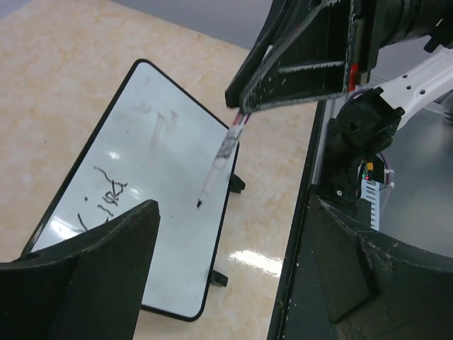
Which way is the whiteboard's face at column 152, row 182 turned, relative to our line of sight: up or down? Up
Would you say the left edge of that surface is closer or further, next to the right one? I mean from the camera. Closer
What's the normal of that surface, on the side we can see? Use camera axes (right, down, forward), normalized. x=0.74, y=-0.27, z=-0.62
